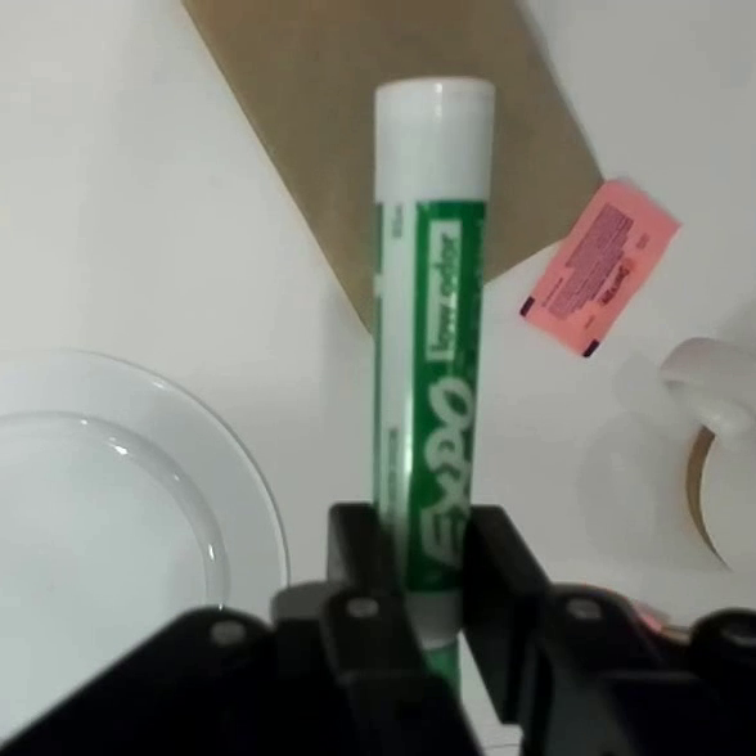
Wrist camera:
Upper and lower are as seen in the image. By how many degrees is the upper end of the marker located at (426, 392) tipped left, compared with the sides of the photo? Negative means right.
0
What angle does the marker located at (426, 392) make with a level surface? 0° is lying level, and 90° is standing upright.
5 degrees.
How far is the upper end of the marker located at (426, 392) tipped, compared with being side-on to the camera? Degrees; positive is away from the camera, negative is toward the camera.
-10
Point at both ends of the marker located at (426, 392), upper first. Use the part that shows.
(427, 77) and (426, 691)
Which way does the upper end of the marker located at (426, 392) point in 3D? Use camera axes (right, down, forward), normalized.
(-0.02, -0.99, -0.13)
